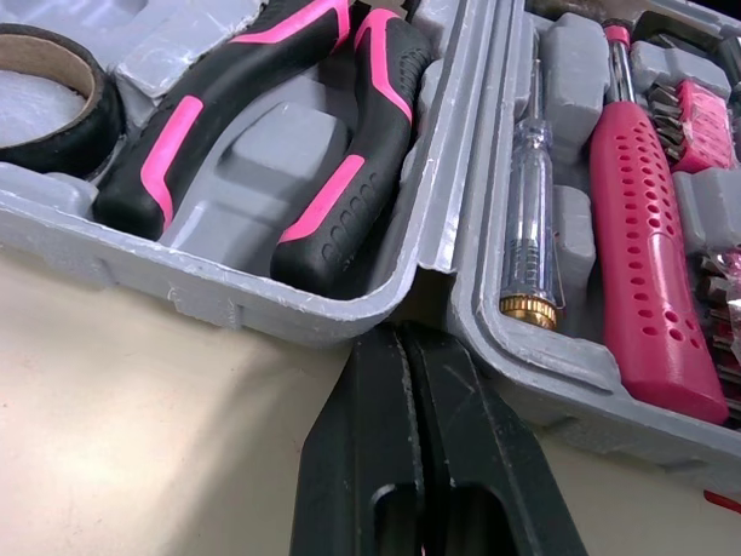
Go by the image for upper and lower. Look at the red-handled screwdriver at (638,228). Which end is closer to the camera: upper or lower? Lower
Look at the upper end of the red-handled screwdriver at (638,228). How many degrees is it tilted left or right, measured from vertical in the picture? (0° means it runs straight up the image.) 9° left
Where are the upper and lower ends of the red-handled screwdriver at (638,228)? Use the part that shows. (606,27) and (667,424)
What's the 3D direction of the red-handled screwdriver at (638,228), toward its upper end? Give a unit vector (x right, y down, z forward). [0.23, -0.75, 0.62]
